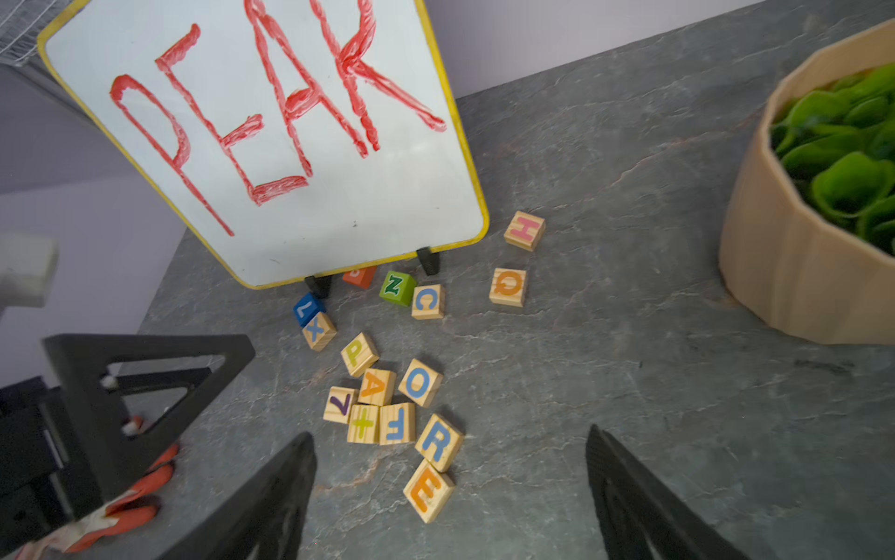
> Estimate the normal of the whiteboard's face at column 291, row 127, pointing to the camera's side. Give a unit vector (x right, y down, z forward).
x=-0.16, y=0.64, z=-0.75
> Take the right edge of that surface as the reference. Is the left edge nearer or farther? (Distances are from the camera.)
Farther
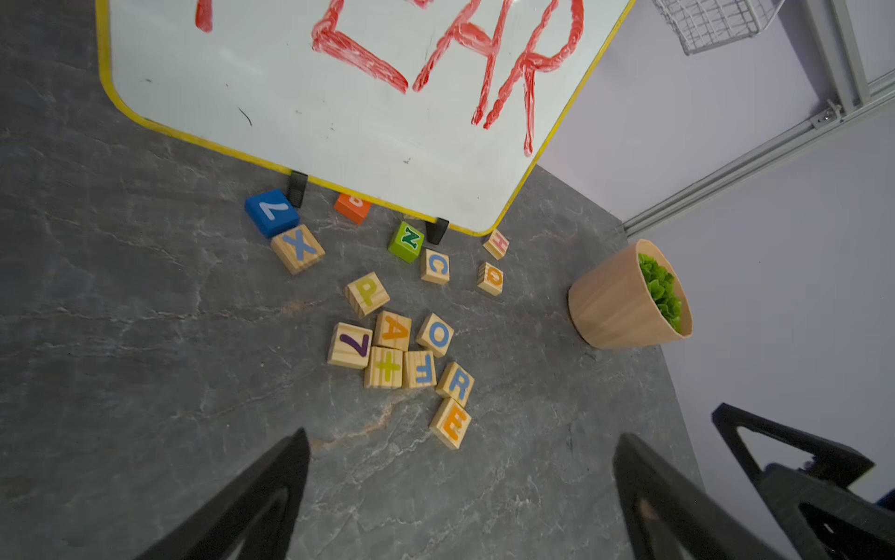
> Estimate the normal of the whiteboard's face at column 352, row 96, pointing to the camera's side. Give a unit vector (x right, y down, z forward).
x=0.36, y=0.63, z=-0.69
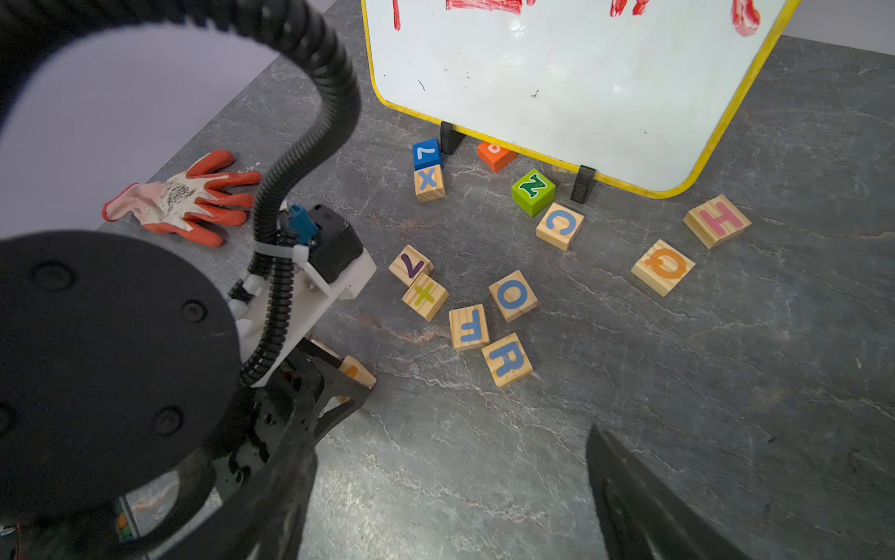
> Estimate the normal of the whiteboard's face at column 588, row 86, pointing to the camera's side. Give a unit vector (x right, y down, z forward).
x=-0.60, y=0.53, z=-0.60
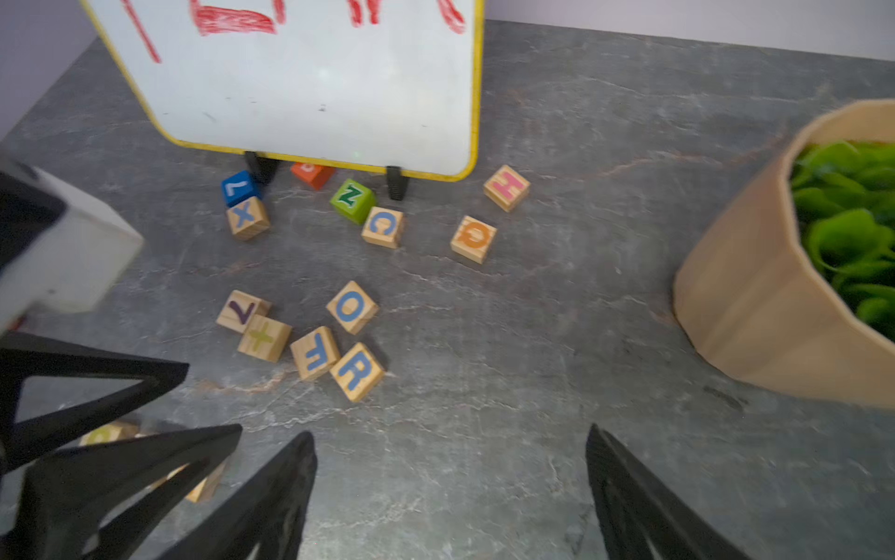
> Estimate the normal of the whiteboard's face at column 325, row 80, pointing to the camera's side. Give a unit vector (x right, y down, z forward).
x=-0.25, y=0.66, z=-0.70
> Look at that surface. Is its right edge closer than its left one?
Yes
